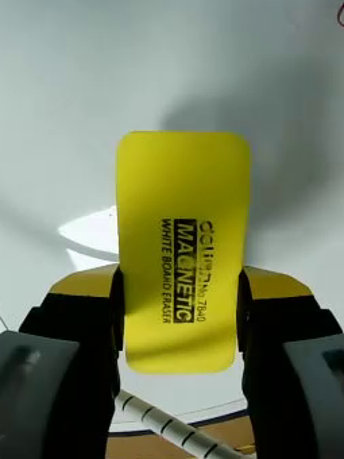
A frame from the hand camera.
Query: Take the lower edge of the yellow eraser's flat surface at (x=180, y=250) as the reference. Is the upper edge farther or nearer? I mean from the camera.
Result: Nearer
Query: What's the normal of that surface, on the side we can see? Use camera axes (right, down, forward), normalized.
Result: (-0.02, 0.24, -0.97)
